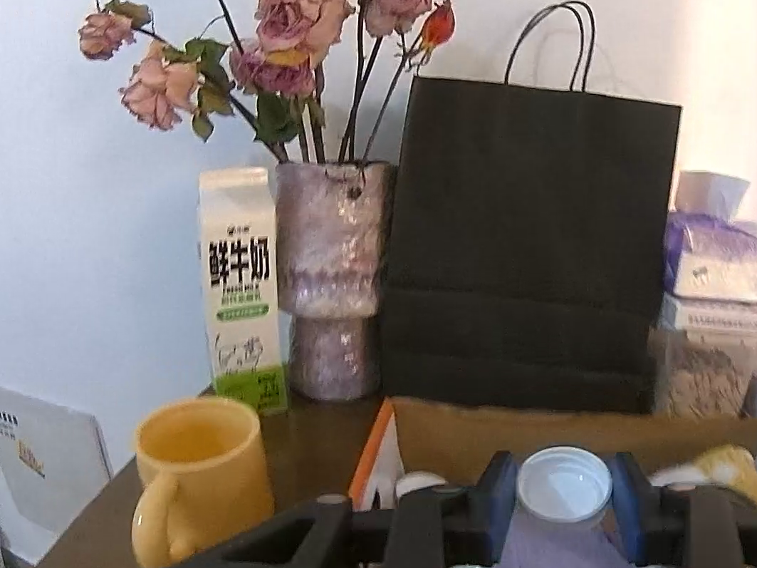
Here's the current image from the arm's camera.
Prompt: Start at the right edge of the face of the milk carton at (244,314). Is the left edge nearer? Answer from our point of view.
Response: Yep

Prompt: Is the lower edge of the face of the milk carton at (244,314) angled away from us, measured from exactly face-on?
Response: Yep

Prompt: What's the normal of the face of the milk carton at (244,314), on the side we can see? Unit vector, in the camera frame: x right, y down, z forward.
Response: [0.39, 0.22, -0.89]

